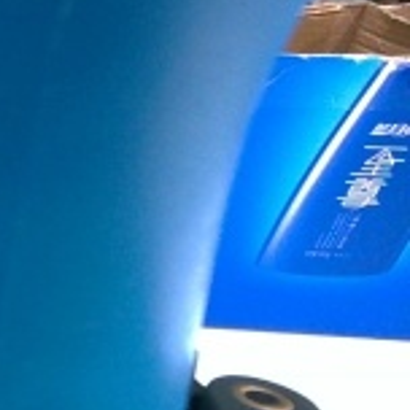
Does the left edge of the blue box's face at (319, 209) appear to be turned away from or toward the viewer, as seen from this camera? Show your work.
Normal (right, down, forward): [0.29, 0.53, -0.80]
Result: toward the viewer
